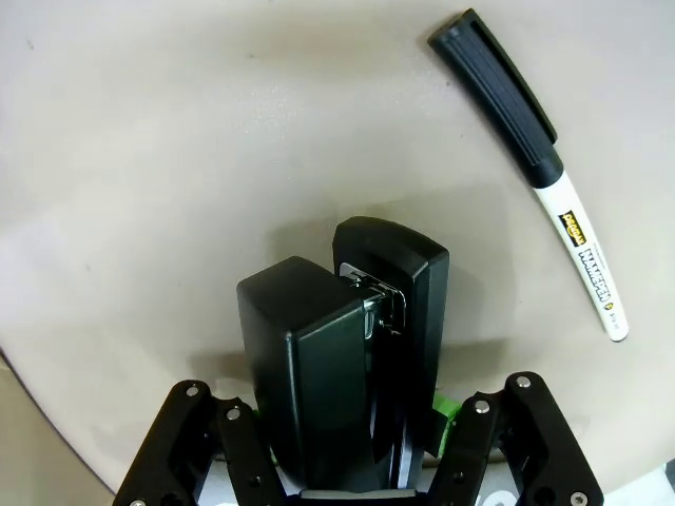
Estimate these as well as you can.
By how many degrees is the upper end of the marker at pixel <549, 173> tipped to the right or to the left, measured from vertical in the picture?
To the left by 27 degrees.

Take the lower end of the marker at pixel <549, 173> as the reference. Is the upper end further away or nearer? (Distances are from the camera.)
Nearer.

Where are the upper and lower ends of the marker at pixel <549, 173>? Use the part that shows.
<451, 20> and <618, 342>

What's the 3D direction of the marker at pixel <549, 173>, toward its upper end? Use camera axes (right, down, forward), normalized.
[-0.66, -0.63, -0.40]

